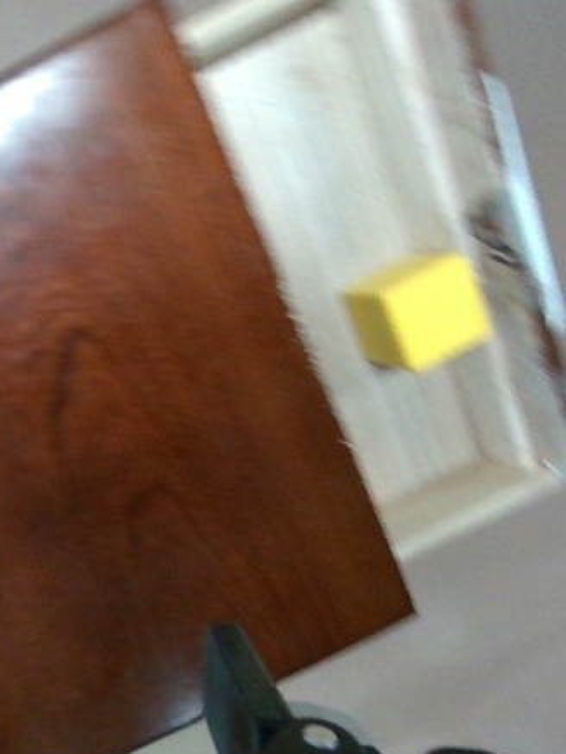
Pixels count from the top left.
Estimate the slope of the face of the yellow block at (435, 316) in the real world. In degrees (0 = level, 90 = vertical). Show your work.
Normal (right, down, forward): x=0.36, y=0.14, z=-0.92
Up: x=0.39, y=0.17, z=-0.90
Result: 3 degrees.
